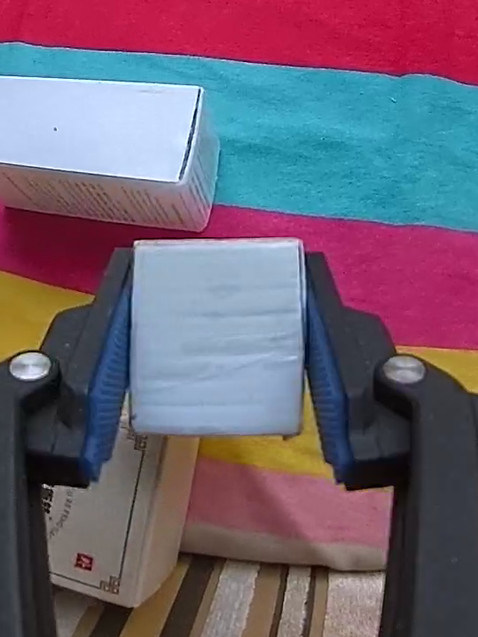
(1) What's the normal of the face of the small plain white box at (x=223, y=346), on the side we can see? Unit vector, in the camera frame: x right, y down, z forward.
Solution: (-0.09, -0.04, -1.00)
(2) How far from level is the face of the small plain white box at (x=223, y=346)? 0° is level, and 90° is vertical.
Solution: 9°
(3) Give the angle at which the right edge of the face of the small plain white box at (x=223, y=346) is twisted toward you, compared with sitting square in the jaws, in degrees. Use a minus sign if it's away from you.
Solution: 7
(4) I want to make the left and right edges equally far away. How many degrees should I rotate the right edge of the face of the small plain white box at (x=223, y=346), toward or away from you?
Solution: turn it away from me by 7°
